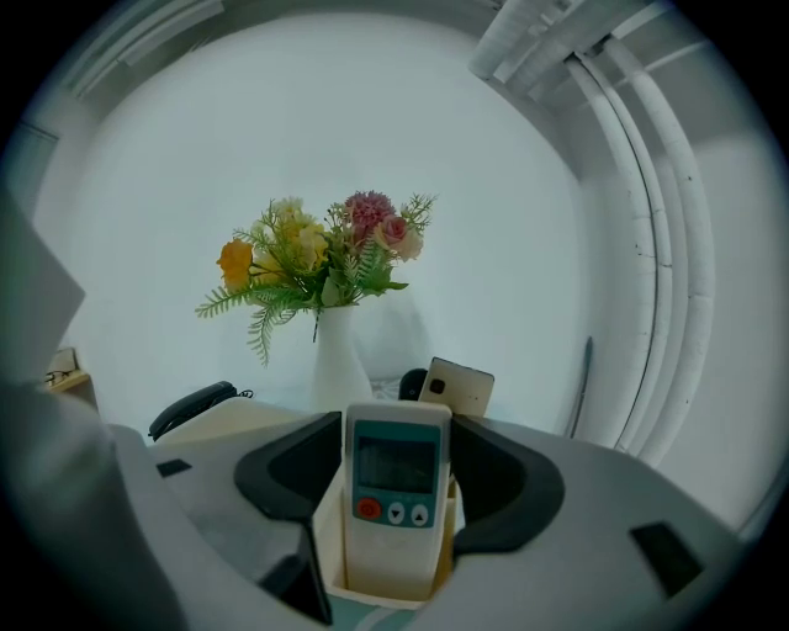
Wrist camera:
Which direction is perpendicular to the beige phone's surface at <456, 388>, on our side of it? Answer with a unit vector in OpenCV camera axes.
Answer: [-0.12, -0.20, -0.97]
